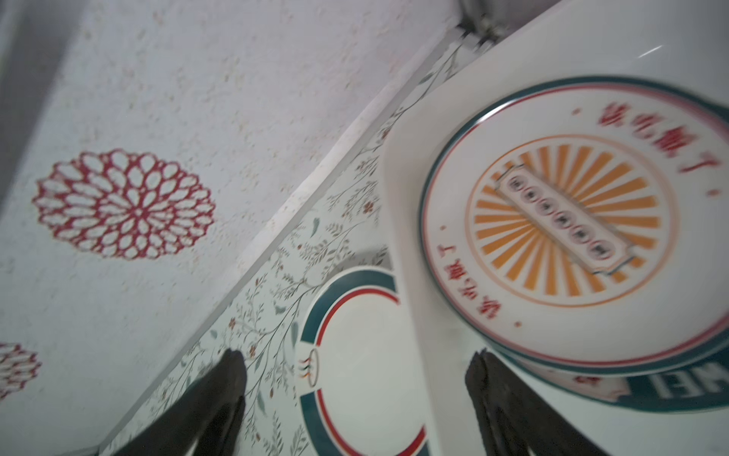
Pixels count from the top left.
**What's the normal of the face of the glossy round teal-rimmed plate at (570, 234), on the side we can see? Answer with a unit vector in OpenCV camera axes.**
x=-0.54, y=-0.24, z=-0.80

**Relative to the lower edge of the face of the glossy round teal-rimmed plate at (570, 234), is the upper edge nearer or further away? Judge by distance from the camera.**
further away

